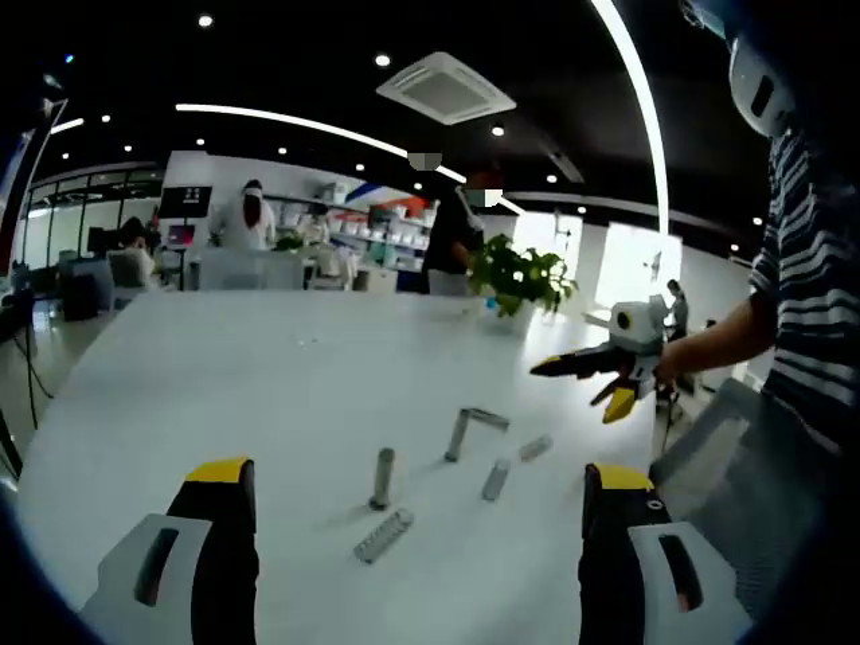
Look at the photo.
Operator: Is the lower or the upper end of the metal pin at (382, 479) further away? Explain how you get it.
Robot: Ends: lower (378, 510); upper (387, 448)
Axis, upper to lower (right, down, forward): (-0.18, 0.96, 0.21)
Result: Lower
